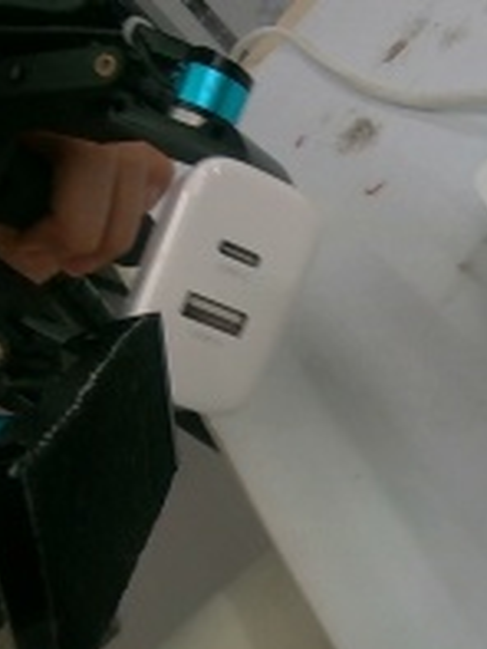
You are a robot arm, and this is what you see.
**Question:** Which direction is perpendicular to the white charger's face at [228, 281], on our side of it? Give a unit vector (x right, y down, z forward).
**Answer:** x=0.10, y=0.14, z=-0.98

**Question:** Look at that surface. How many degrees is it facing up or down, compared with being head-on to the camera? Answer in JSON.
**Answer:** {"direction": "down", "degrees": 5}

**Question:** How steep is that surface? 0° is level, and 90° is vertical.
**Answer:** 67°

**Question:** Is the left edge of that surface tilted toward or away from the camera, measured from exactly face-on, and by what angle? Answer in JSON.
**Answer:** {"direction": "toward", "degrees": 5}

